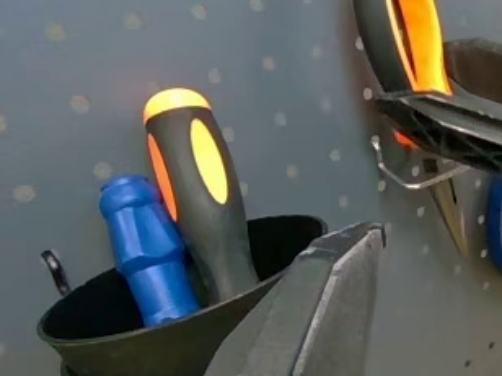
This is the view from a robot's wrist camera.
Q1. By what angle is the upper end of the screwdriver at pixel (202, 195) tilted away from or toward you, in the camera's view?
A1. 10 degrees away from me

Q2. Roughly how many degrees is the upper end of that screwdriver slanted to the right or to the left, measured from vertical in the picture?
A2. 18 degrees to the left

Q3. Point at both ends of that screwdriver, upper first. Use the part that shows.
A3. (168, 89) and (235, 297)

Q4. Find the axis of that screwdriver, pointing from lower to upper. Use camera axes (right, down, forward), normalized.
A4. (-0.28, -0.95, 0.16)

